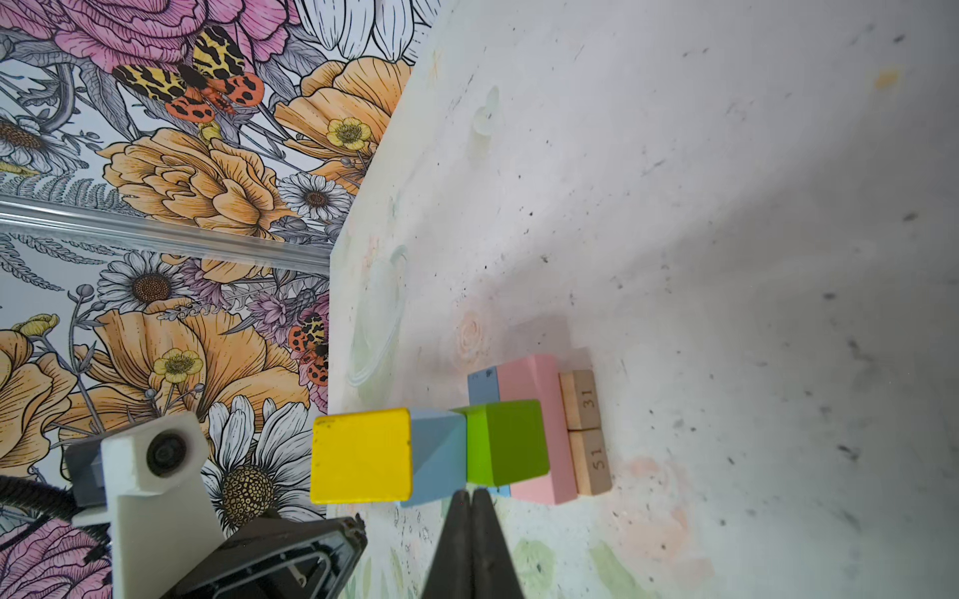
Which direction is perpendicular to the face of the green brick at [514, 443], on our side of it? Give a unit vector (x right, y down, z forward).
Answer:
[0.56, -0.31, -0.77]
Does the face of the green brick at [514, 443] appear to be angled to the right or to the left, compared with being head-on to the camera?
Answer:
to the right
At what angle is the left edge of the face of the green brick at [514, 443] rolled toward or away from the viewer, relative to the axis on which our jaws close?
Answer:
32 degrees toward the viewer
